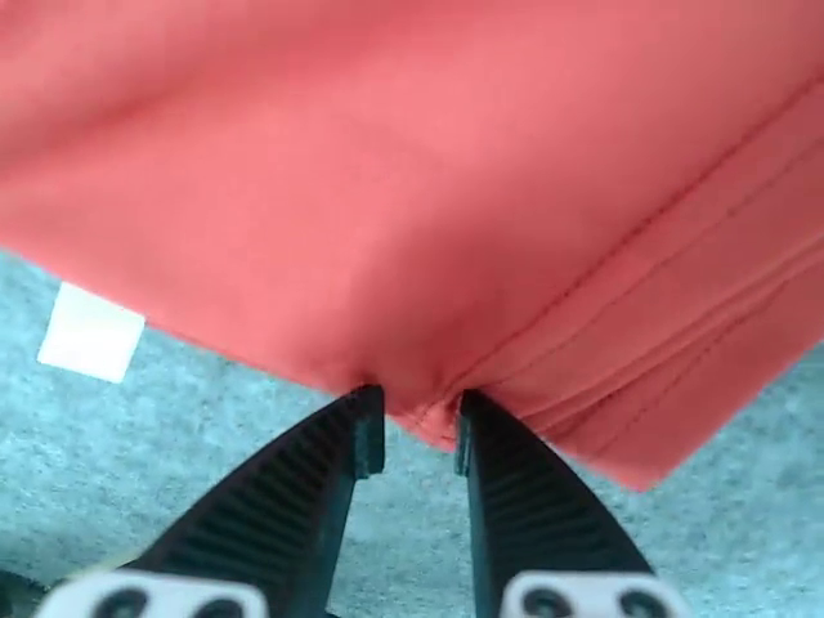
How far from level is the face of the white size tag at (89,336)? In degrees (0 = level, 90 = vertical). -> 1°.
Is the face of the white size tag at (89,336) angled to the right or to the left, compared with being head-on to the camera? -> To the left.
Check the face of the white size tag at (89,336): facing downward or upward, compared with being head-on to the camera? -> Downward.
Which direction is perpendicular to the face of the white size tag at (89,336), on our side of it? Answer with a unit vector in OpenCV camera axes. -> (-0.13, 0.60, -0.79)
